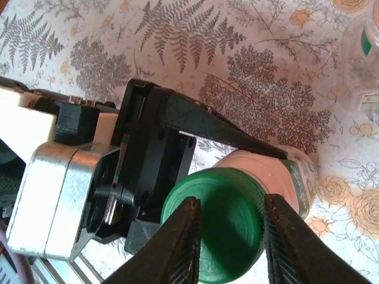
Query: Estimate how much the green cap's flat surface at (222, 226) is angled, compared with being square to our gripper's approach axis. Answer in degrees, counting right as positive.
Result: -20
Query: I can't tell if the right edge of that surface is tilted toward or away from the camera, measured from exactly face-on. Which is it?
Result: Toward.
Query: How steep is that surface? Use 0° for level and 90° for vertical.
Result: 2°.
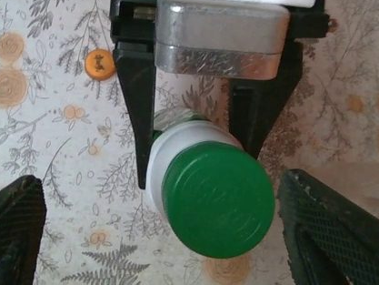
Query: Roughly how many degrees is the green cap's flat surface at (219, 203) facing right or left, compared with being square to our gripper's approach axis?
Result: 3° right.
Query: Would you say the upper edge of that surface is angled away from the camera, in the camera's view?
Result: No.
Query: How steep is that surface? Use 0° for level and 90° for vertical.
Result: 12°.
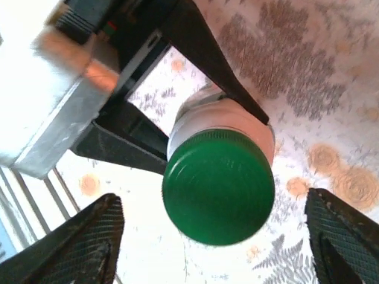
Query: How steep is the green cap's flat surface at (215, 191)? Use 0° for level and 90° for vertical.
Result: 20°.
